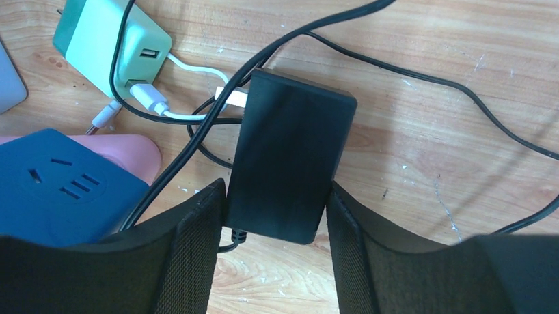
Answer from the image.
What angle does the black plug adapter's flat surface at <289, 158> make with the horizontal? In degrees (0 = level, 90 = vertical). 14°
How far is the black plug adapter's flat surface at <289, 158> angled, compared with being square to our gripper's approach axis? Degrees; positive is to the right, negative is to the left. 0
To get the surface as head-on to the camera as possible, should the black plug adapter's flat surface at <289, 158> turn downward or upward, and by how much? Turn it up by 19°
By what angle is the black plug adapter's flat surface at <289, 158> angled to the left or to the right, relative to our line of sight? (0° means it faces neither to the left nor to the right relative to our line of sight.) 0°
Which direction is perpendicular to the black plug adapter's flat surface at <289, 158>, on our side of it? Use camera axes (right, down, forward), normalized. x=-0.03, y=0.32, z=-0.95
